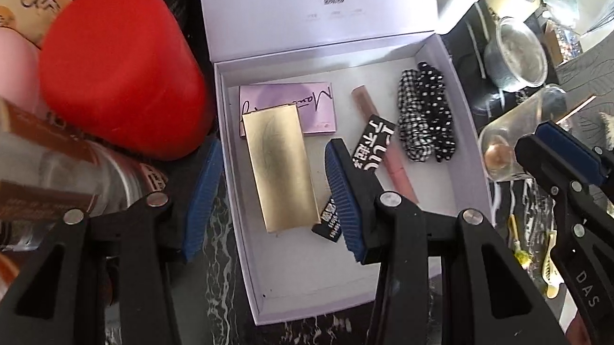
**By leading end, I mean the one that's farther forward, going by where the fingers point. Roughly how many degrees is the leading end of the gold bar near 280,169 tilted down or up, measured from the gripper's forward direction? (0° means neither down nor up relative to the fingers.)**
62° up.

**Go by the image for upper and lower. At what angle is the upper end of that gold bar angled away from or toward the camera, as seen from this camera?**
8° toward the camera.

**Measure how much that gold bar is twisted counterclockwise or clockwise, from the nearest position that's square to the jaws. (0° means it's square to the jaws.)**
12° counterclockwise.

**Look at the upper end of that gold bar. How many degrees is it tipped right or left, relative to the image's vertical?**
11° left.

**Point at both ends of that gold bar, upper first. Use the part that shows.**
269,108 and 292,230

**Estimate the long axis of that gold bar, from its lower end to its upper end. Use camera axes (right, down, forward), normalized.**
[-0.19, -0.97, -0.16]

